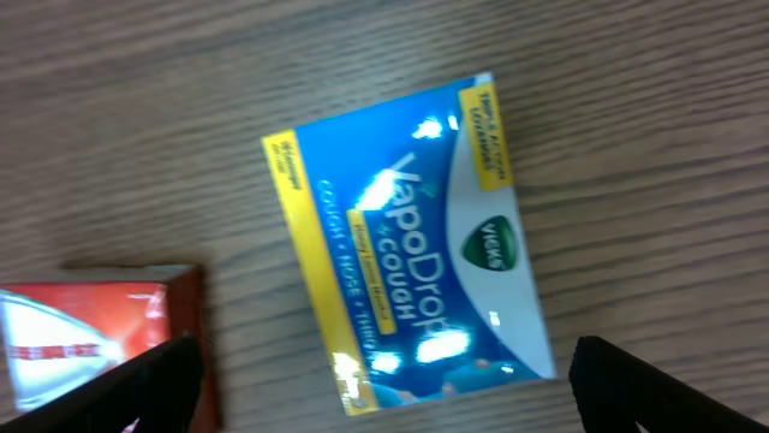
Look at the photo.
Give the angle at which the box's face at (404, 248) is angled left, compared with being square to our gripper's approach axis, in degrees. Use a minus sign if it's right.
5
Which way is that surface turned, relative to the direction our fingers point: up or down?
Up
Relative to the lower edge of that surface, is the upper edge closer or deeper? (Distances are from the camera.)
Closer
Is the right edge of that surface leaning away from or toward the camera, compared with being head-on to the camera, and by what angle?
2° toward
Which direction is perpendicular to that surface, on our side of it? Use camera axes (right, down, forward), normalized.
[-0.08, 0.20, -0.98]
